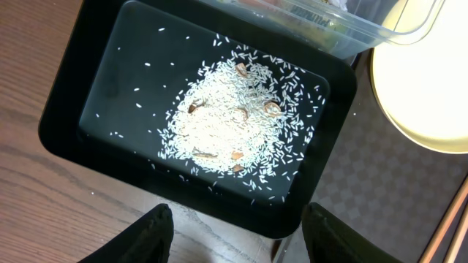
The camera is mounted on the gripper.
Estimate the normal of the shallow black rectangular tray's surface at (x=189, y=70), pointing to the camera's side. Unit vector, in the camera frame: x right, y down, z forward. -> (0.00, 0.06, -1.00)
